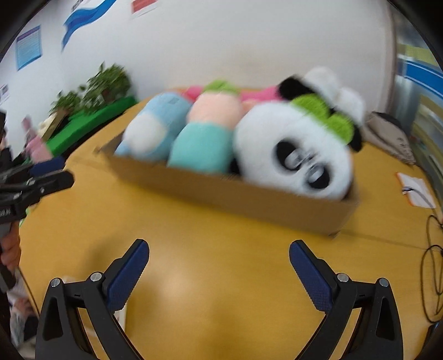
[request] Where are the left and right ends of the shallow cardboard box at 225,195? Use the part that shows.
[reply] 97,162 and 353,226
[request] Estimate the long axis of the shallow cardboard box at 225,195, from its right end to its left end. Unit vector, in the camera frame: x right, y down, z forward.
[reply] x=-0.93, y=-0.21, z=0.29
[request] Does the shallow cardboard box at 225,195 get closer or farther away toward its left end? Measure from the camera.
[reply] Farther away
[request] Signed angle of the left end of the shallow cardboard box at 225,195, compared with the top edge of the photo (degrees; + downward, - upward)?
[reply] -14
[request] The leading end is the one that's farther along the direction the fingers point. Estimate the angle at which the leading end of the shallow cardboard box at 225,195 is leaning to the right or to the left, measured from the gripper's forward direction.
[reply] 70° left
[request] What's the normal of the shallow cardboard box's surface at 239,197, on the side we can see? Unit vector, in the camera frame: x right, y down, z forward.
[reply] x=-0.35, y=0.73, z=-0.59
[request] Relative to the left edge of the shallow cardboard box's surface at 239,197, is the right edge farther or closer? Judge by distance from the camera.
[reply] Closer
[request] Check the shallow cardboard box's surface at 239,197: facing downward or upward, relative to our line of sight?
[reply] Down
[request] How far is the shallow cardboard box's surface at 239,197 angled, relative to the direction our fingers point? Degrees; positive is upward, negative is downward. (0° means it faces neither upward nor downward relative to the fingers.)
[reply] -40
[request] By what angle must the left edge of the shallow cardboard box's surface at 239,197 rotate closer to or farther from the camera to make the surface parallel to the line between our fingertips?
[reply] Turn it 21° closer to the camera
